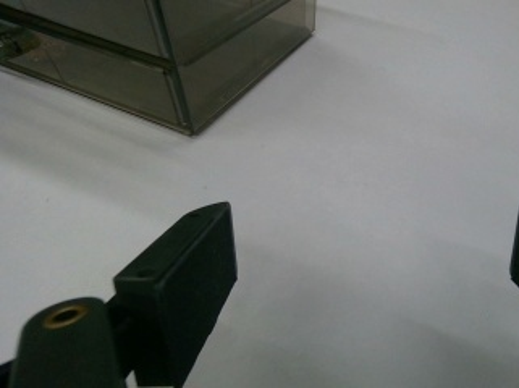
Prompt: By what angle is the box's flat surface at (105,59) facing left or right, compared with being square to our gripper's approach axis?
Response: 25° left.

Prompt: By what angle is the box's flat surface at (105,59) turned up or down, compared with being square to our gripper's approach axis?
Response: 26° down.

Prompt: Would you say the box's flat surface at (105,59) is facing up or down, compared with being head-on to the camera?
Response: Down.

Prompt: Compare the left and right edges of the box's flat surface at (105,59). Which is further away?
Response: Left.

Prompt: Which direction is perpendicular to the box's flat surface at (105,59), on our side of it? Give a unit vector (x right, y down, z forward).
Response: [-0.52, 0.64, -0.56]

